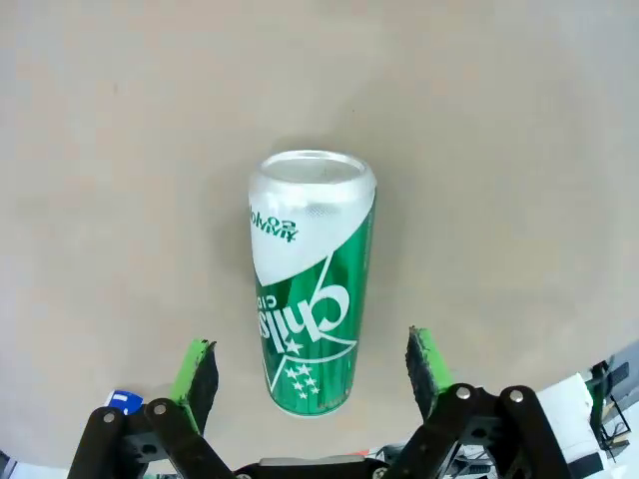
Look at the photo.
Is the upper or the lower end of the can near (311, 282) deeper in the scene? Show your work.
Ends: lower (310, 415); upper (312, 150)
Axis, upper to lower (right, down, forward): (-0.02, 0.90, 0.43)
Result: lower
